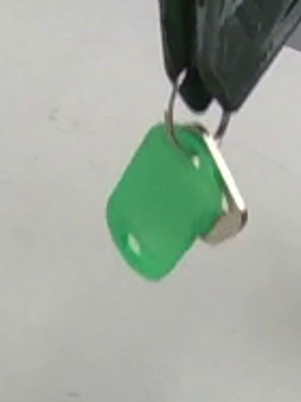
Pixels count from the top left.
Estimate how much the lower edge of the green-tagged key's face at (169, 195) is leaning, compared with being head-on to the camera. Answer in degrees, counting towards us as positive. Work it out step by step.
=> Normal (right, down, forward): (-0.47, 0.10, -0.87)
Result: -6
